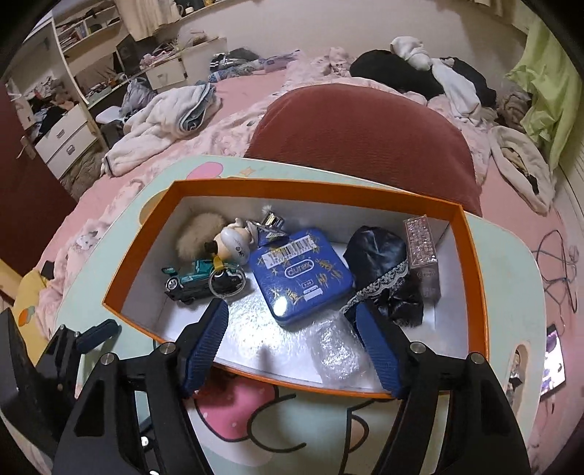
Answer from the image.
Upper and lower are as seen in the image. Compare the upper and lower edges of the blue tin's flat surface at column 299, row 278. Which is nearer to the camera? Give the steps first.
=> Normal (right, down, forward): (-0.11, -0.57, -0.82)
Result: Lower.
